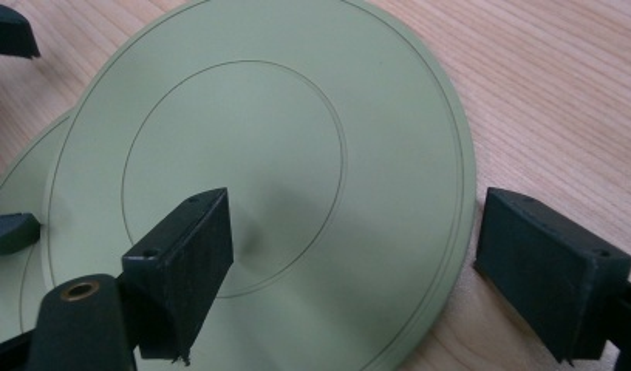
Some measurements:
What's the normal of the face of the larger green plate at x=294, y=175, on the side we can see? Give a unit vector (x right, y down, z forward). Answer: [-0.22, -0.23, -0.95]
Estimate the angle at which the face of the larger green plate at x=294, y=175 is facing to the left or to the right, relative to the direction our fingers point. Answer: To the left by 13 degrees
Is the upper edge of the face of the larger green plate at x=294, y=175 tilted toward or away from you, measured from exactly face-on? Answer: Away from me
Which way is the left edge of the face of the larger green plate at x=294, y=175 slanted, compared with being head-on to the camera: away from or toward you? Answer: Away from me
